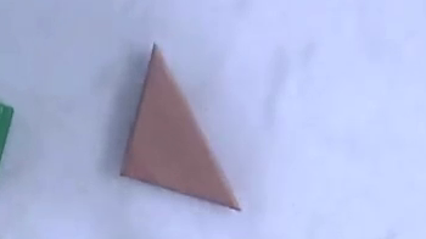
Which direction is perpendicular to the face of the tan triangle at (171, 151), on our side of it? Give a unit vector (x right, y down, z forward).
[0.12, 0.00, -0.99]
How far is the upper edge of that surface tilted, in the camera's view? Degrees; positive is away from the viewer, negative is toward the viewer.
-3
